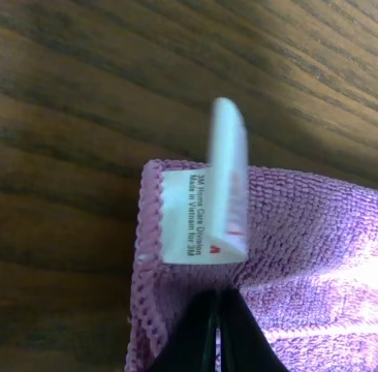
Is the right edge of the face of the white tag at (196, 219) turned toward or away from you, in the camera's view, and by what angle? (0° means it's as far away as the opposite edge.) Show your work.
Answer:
Normal (right, down, forward): [0.09, -0.08, -0.99]
Result: 6° away from me.
